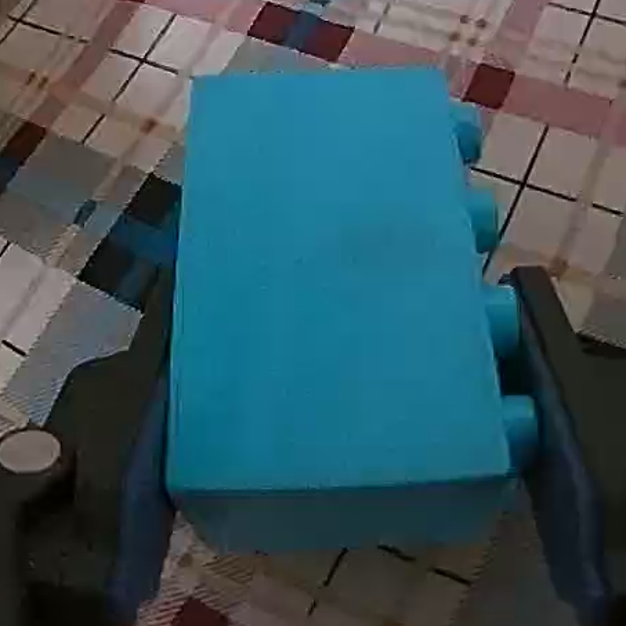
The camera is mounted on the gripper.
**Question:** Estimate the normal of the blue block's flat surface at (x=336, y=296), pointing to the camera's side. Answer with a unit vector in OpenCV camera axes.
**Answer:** x=-0.05, y=-0.48, z=-0.88

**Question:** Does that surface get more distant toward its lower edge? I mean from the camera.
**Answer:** No

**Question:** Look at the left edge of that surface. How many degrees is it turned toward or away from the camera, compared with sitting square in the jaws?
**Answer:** Away from the camera by 1°

